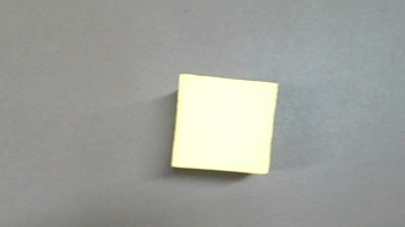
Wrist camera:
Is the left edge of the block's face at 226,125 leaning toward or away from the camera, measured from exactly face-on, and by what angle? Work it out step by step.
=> Normal (right, down, forward): x=0.00, y=-0.08, z=-1.00
Result: Toward by 3°.
